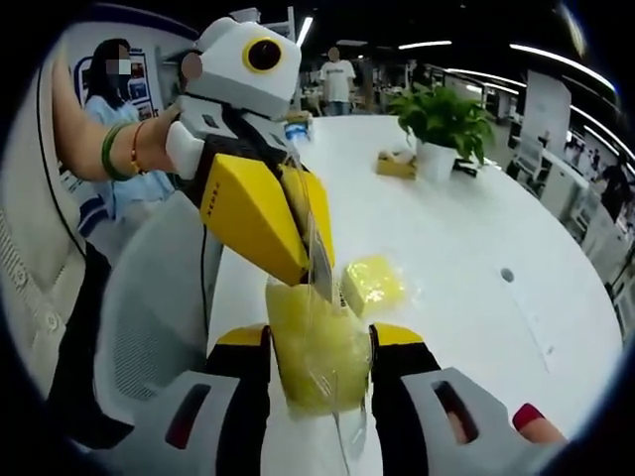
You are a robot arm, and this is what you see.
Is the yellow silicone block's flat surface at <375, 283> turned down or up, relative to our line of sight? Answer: up
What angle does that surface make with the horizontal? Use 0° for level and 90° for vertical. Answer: 3 degrees
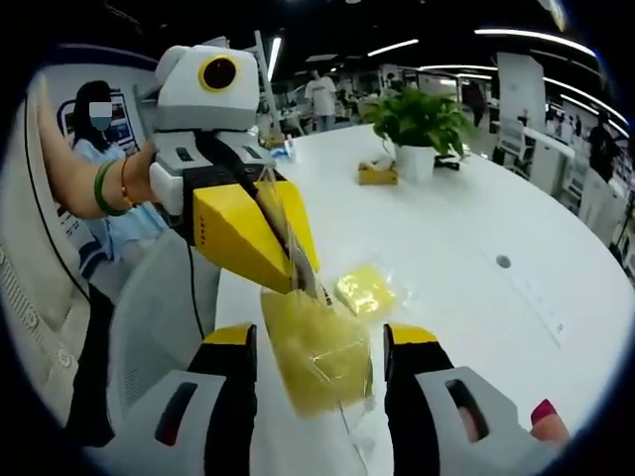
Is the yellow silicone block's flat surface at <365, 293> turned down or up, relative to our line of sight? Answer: up
